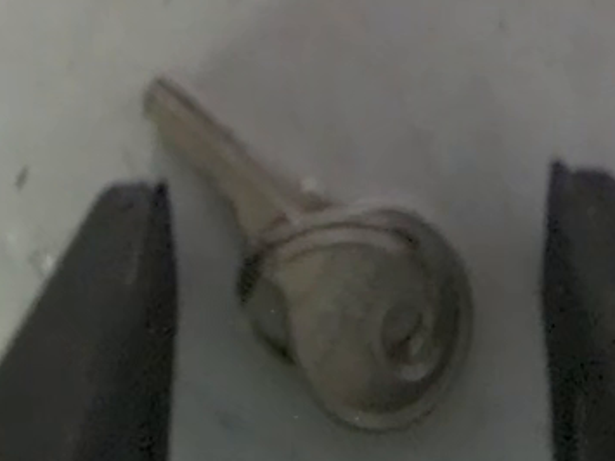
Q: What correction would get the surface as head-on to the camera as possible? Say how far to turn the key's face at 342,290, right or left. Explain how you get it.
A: Normal (right, down, forward): x=-0.02, y=0.30, z=-0.95
Result: 0 degrees.
